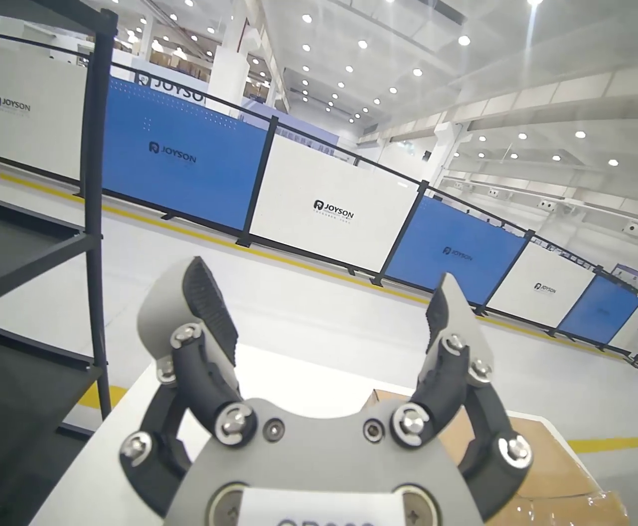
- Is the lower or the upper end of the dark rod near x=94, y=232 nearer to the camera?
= the upper end
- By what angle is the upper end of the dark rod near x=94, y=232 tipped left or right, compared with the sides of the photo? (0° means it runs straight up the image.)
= 0 degrees
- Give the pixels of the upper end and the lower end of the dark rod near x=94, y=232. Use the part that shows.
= x=106, y=34 and x=106, y=417
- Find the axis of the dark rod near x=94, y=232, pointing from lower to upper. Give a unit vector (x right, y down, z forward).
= (0.36, -0.84, -0.40)
